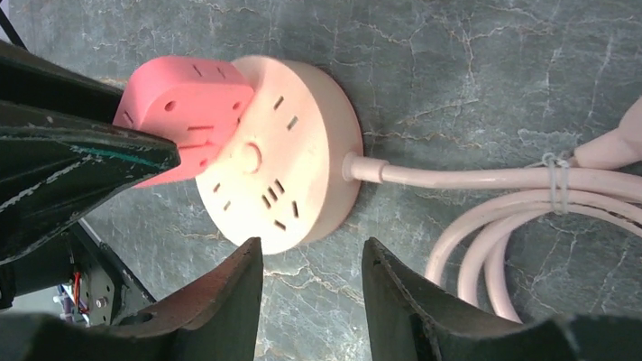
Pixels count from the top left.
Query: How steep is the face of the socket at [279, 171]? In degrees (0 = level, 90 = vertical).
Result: 2°
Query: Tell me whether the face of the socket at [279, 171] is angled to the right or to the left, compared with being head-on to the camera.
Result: Left
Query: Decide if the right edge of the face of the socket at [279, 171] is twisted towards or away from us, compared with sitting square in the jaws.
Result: Towards
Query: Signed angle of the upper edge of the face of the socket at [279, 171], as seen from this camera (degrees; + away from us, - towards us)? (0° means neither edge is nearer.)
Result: -7
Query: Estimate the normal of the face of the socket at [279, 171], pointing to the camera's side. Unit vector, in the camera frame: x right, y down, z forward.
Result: [-0.57, 0.11, -0.81]
